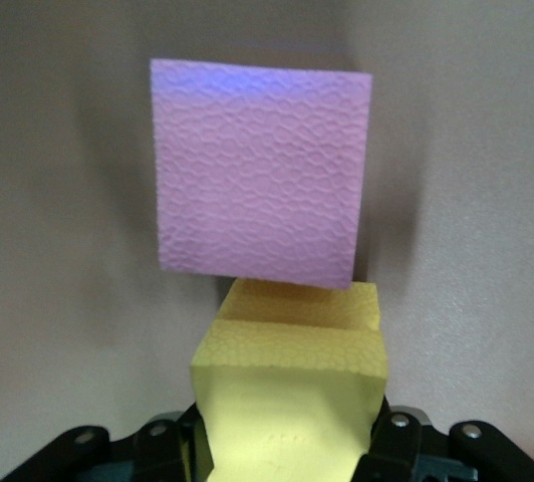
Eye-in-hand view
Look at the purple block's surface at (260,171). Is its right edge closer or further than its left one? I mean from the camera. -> closer
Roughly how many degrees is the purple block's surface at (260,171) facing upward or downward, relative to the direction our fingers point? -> 9° downward
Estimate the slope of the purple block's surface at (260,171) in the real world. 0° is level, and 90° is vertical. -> 2°
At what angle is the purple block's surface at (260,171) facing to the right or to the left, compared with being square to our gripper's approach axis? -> 5° to the left
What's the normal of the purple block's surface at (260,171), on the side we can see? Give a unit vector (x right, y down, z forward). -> [-0.21, 0.27, -0.94]
